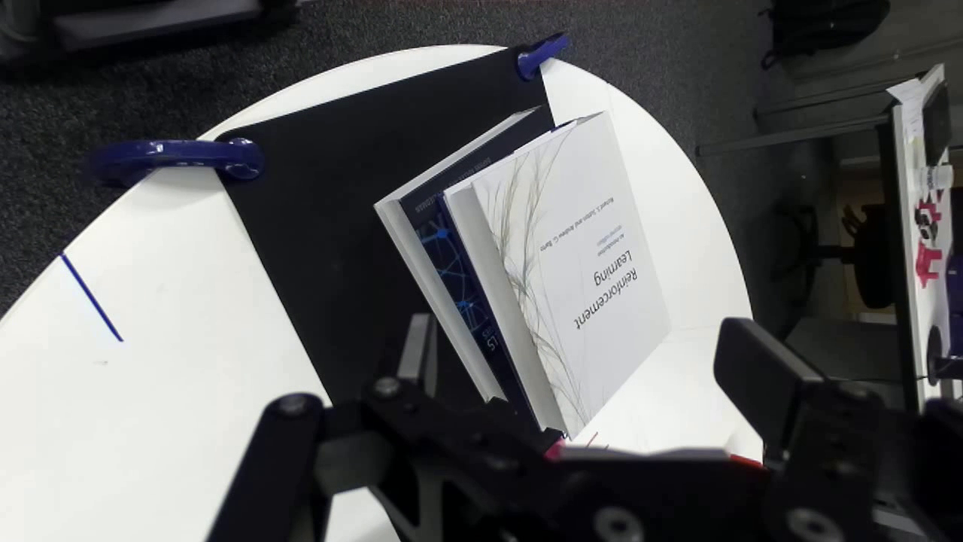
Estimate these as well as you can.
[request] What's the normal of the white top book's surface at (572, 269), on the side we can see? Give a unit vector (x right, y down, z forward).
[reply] [0.64, -0.01, -0.77]
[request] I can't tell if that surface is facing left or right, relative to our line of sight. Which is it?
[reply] right
